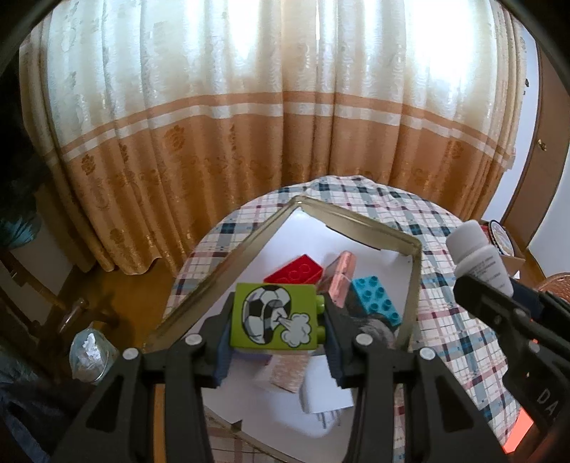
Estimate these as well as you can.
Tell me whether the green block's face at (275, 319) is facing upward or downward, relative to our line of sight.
up

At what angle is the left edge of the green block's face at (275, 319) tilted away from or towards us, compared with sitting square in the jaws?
0 deg

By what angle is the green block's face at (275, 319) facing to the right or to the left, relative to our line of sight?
0 deg

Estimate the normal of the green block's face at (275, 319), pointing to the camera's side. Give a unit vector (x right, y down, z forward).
[0.04, -0.59, -0.80]

